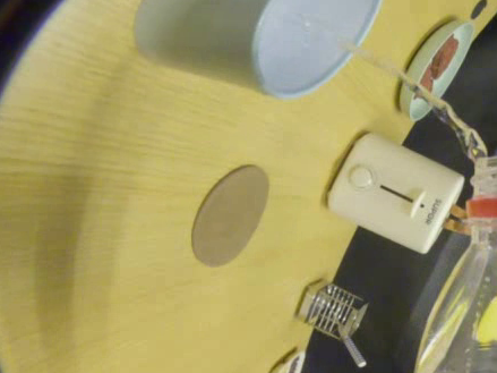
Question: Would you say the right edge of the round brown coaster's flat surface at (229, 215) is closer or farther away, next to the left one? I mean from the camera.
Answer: Farther away.

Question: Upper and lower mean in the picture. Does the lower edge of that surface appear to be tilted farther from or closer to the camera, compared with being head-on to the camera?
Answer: Farther.

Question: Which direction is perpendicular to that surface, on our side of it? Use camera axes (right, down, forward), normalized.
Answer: (0.76, 0.38, -0.53)

